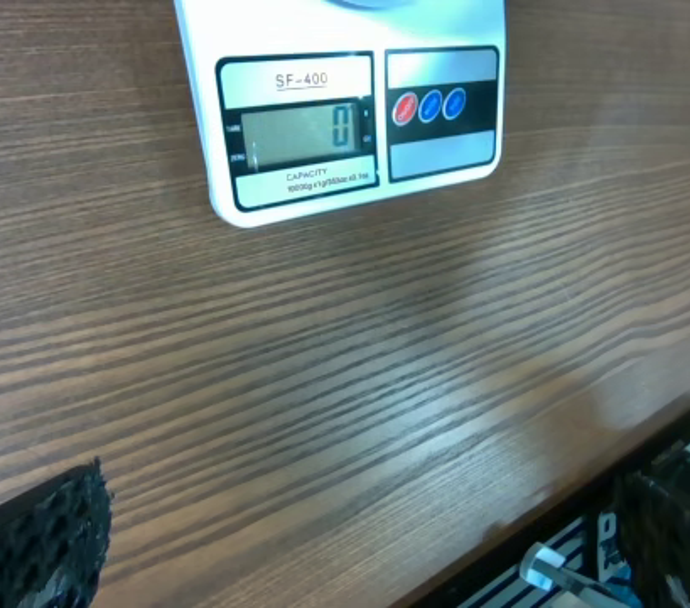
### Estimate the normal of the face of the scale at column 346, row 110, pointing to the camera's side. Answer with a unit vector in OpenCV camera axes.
(0.53, 0.30, -0.79)

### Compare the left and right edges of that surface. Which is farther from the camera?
Right.

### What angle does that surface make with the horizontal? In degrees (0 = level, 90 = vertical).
7°.

